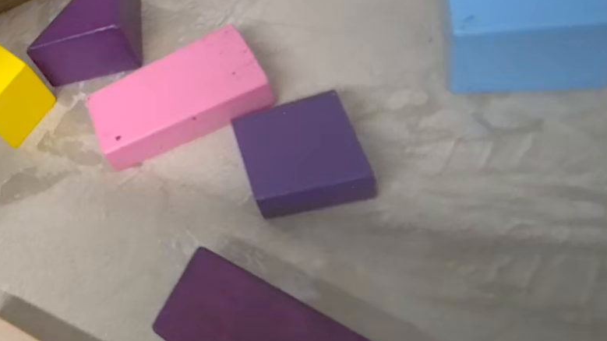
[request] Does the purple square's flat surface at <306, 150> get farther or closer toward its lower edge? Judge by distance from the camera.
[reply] Closer
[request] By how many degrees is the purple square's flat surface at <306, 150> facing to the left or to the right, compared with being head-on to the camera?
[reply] 7° to the left
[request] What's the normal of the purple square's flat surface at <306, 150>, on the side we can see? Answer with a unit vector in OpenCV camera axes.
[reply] (-0.11, -0.42, -0.90)
